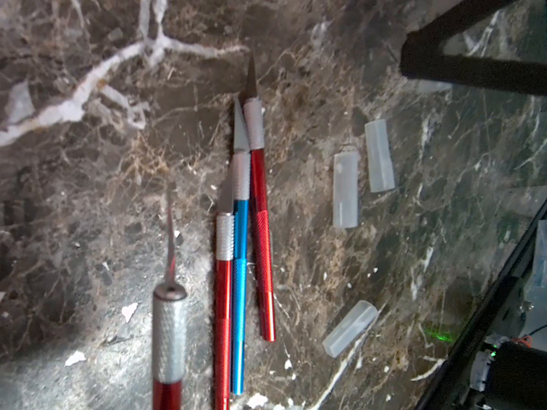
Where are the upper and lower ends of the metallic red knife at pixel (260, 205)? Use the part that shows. (249, 52) and (269, 341)
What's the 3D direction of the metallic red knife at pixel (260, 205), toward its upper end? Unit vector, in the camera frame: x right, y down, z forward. (-0.09, -0.99, -0.11)
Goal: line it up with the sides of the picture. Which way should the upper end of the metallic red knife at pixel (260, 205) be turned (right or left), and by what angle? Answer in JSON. {"turn": "right", "degrees": 4}
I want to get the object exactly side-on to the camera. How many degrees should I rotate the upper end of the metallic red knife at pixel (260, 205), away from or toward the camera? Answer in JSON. {"turn": "away", "degrees": 7}
